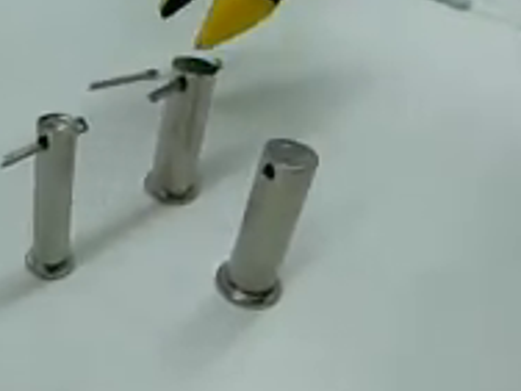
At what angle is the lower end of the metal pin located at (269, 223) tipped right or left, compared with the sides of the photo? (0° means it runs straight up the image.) left by 19 degrees
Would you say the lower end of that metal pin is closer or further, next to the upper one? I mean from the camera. further
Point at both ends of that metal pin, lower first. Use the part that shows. (240, 304) and (296, 141)
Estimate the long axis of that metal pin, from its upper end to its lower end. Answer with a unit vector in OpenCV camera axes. [-0.25, 0.79, 0.56]
